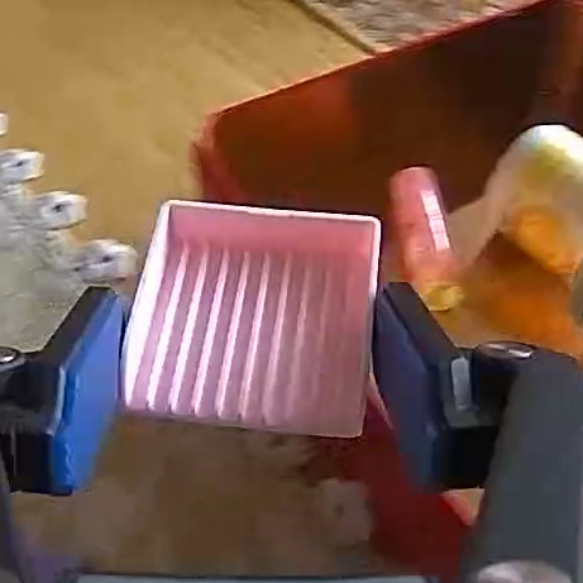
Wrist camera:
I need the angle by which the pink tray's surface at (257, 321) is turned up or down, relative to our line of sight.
Up by 26°.
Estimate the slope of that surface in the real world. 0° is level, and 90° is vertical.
11°.
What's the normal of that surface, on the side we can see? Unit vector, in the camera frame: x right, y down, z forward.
[-0.04, -0.46, -0.88]
